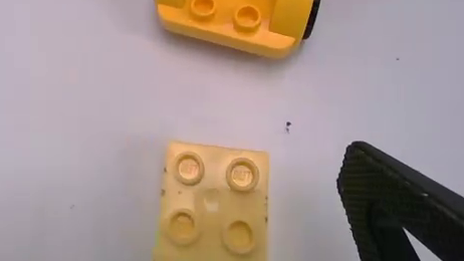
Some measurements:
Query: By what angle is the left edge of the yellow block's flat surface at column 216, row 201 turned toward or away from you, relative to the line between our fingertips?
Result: 8° away
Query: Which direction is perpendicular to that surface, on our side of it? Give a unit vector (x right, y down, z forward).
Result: [0.03, -0.23, -0.97]
